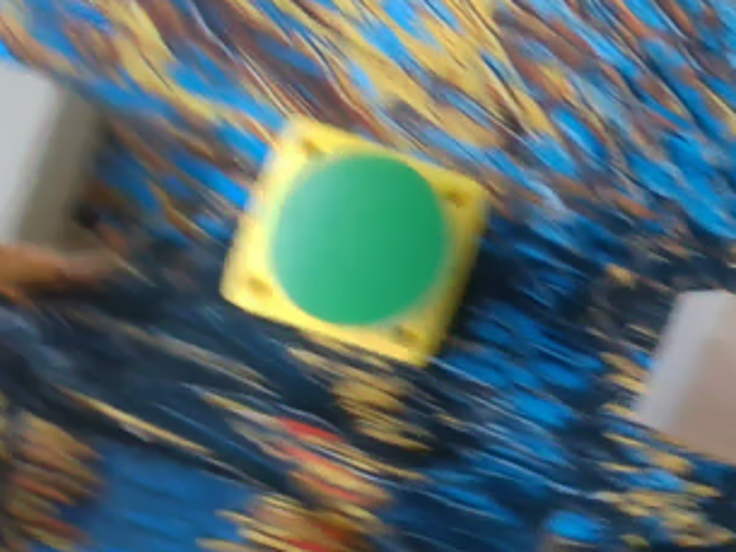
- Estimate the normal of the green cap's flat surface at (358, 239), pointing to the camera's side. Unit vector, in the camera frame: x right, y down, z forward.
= x=0.00, y=-0.06, z=-1.00
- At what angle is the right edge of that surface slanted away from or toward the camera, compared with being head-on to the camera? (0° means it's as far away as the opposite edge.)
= 0 degrees
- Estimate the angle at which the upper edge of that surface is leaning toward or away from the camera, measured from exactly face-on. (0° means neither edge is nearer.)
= away by 5 degrees
